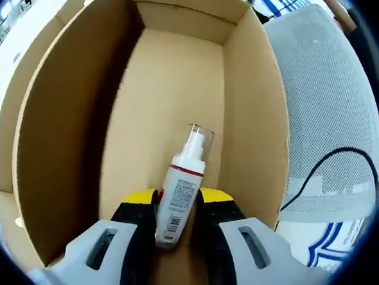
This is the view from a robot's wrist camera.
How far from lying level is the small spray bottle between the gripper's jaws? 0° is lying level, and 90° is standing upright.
6°.

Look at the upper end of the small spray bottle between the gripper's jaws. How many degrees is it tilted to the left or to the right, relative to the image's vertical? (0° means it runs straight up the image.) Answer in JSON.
{"direction": "right", "degrees": 19}

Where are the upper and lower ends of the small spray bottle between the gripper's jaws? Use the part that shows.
(201,126) and (159,247)

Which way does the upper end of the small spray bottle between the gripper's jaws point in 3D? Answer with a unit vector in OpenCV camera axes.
x=0.29, y=-0.92, z=0.27

